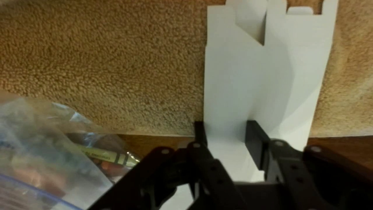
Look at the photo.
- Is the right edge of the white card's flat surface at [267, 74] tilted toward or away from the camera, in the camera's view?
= Away
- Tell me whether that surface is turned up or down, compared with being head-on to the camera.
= Down
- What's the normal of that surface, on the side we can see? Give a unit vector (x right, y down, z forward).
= (0.13, 0.35, -0.93)
